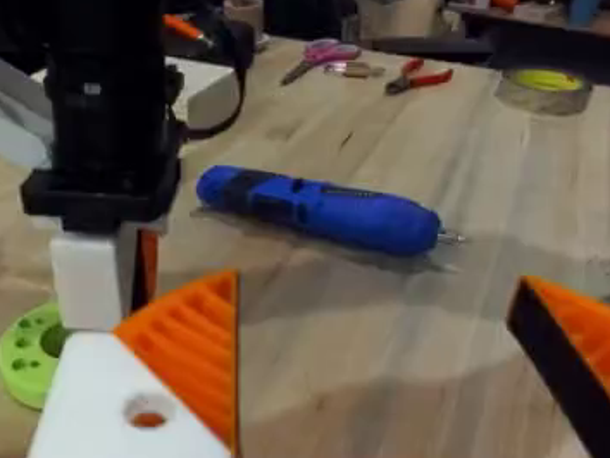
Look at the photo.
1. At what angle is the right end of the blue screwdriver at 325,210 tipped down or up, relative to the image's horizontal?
12 deg down.
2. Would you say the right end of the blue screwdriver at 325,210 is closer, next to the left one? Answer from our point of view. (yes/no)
Yes.
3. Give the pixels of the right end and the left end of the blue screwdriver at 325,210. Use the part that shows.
462,240 and 197,183
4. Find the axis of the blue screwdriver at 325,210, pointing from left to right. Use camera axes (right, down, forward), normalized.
x=0.93, y=0.22, z=-0.30
